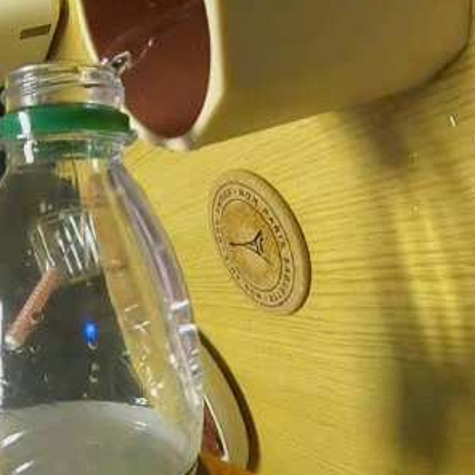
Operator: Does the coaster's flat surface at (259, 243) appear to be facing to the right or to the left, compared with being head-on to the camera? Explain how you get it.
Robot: Normal (right, down, forward): (-0.85, 0.25, -0.47)
Result: to the left
